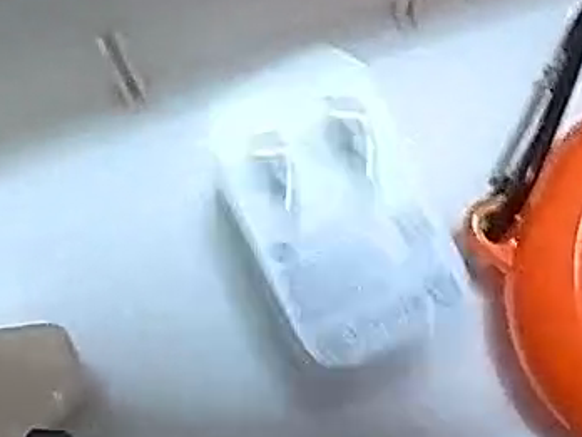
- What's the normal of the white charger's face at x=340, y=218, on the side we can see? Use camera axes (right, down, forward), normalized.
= x=0.02, y=-0.12, z=-0.99
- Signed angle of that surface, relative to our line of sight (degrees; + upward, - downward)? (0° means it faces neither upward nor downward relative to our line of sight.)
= 7
